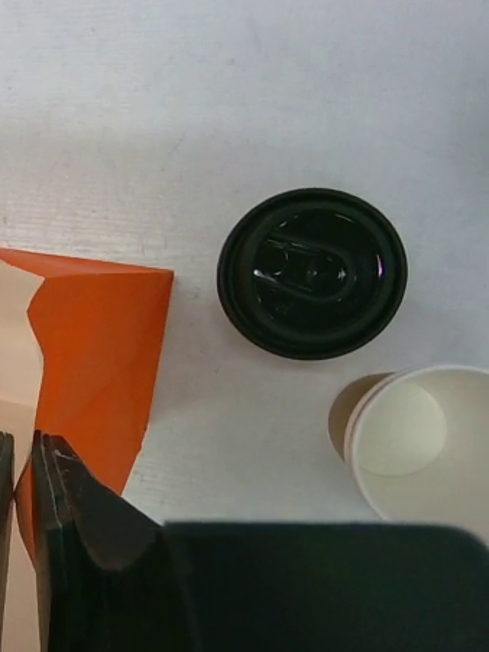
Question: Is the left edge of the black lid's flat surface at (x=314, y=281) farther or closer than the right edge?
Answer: closer

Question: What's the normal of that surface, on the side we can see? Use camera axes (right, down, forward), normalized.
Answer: x=0.08, y=-0.04, z=-1.00

